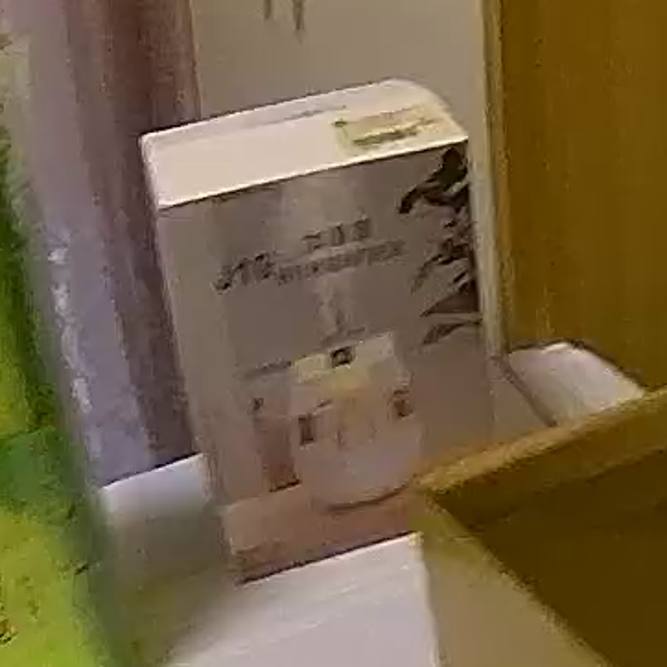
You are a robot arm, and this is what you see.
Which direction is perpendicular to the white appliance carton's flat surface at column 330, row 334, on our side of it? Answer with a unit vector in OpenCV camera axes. [0.20, 0.34, -0.92]
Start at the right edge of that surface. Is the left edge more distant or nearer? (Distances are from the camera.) Nearer.
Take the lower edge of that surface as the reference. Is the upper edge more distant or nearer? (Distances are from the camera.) Nearer.
